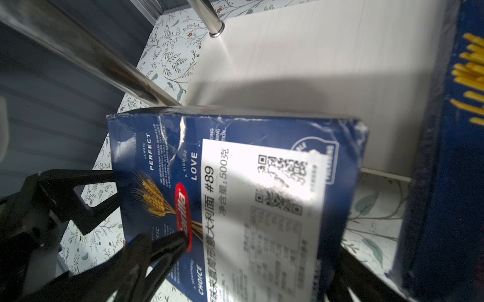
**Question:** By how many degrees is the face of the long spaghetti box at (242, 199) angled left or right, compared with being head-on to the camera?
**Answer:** left by 35°

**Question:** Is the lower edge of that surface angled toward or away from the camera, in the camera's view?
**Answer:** away from the camera

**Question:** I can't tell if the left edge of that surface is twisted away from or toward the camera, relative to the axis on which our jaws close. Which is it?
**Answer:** away from the camera

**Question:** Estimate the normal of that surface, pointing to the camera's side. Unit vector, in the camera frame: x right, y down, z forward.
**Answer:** x=-0.53, y=0.16, z=-0.83

